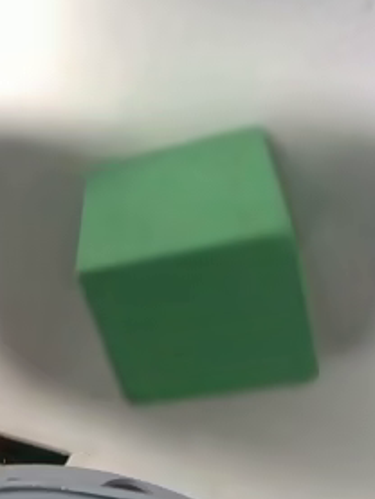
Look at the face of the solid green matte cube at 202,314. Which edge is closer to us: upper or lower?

Upper.

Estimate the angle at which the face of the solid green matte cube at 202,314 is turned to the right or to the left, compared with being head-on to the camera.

6 degrees right.

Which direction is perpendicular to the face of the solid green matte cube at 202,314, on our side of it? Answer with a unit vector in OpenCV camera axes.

[0.08, 0.58, -0.81]

